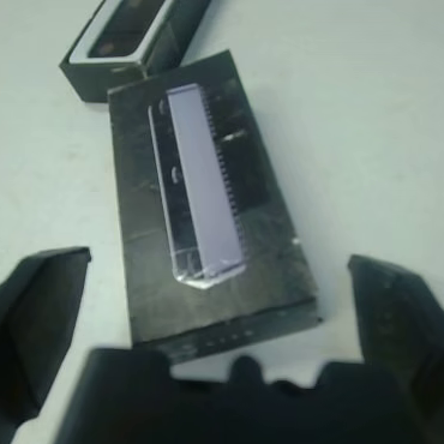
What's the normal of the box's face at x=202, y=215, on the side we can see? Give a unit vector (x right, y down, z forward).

x=-0.20, y=-0.56, z=-0.80

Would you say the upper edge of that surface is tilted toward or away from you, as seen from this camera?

Away from me

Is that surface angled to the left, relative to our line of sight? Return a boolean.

True

